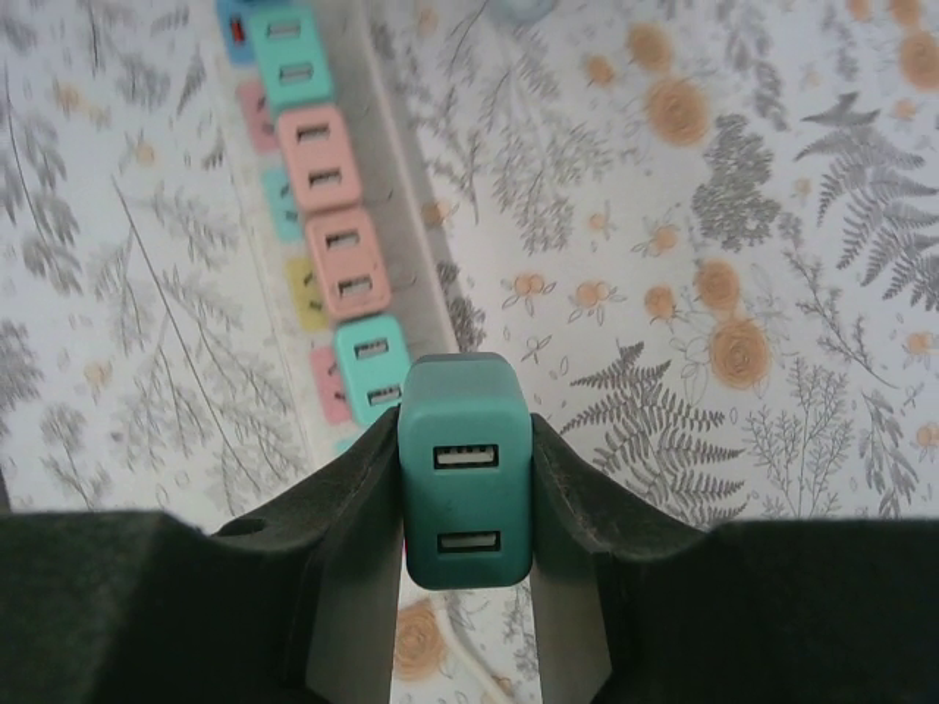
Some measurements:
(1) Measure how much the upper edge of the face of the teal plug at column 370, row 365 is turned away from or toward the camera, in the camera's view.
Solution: Away from the camera by 3°.
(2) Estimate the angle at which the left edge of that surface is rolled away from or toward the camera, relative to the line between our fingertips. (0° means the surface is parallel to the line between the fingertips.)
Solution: Toward the camera by 12°.
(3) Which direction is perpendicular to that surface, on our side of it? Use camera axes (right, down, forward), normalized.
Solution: (0.20, -0.08, -0.98)
